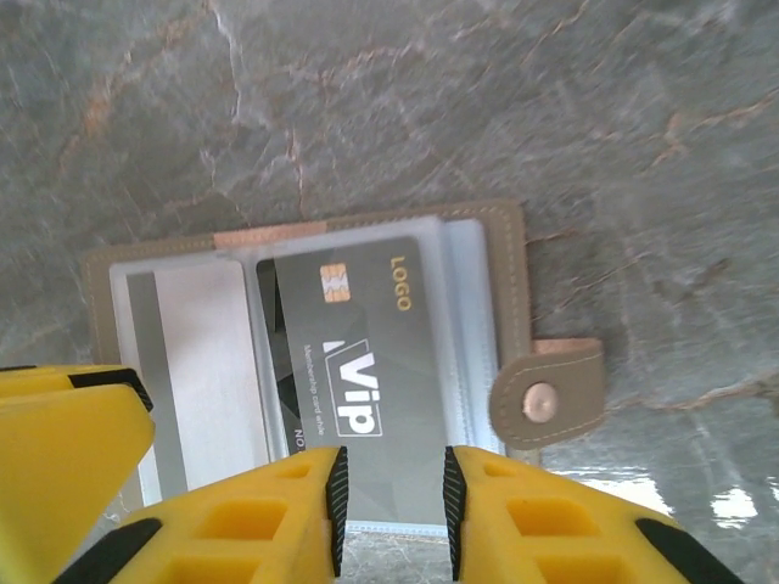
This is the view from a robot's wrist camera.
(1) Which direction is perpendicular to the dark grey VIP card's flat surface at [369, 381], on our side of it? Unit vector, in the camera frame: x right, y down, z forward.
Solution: x=-0.28, y=0.13, z=-0.95
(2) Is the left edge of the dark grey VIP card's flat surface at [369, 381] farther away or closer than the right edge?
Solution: Farther away.
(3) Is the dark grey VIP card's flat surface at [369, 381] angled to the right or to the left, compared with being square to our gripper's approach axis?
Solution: Left.
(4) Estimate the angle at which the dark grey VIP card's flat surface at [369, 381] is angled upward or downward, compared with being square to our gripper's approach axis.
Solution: Up by 19°.
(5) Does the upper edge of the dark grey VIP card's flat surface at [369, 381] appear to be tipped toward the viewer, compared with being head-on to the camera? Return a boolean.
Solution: True
